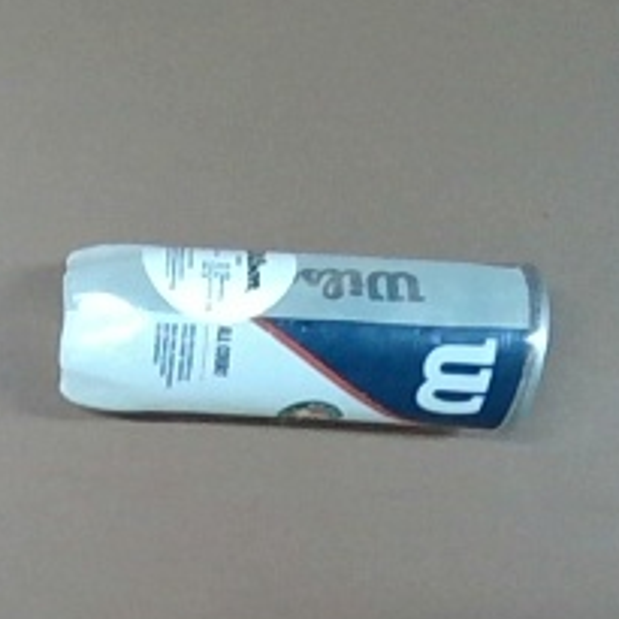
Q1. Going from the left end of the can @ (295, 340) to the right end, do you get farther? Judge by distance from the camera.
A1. yes

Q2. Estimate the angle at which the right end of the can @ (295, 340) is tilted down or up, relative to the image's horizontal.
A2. 2° down

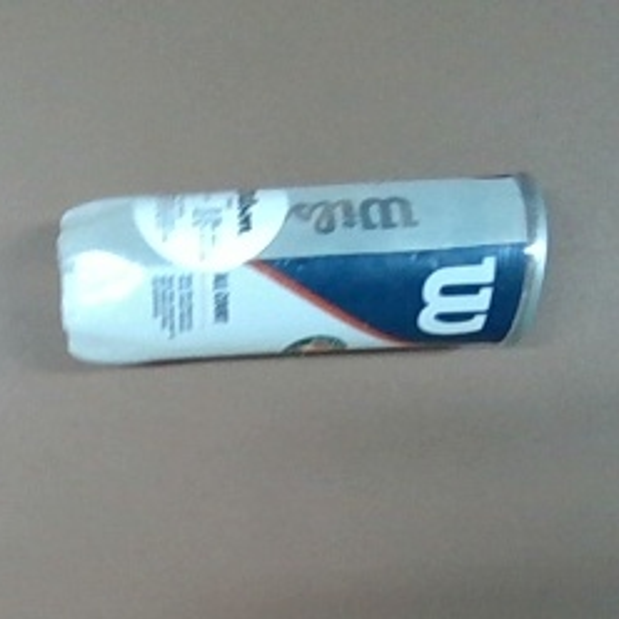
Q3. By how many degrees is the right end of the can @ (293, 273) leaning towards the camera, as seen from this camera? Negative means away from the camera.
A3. -8

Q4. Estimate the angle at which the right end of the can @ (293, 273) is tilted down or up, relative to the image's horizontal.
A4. 4° up

